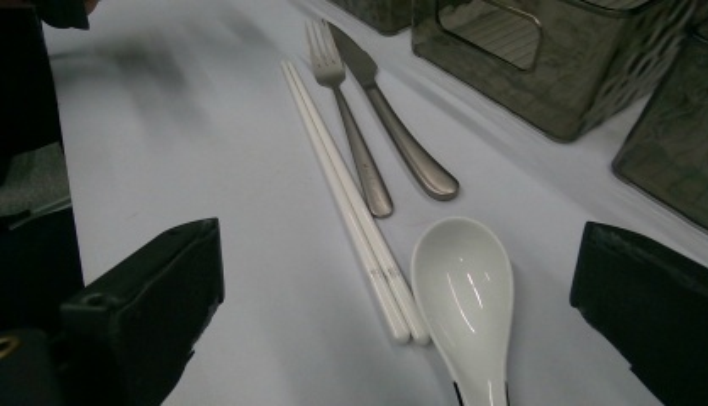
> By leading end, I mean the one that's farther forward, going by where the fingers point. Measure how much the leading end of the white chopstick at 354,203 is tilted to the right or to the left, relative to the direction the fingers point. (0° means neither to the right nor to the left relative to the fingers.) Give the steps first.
Ends: upper 284,62; lower 425,344
Axis, lower to upper (right, down, forward): (-0.34, -0.69, 0.63)
Fingers: (0.01, -0.31, 0.95)
Result: To the left by 23°.
